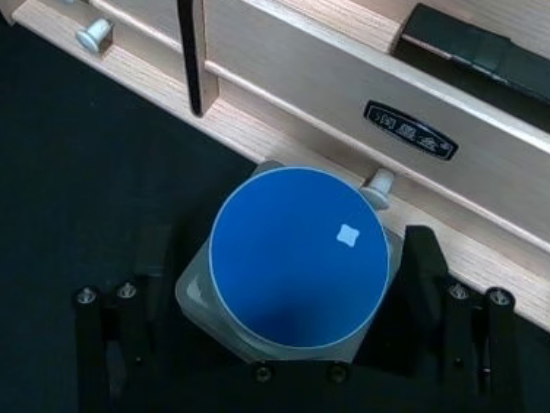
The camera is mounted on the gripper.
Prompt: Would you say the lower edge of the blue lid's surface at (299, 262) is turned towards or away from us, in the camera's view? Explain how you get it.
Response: Normal (right, down, forward): [0.04, -0.36, -0.93]
Result: towards us

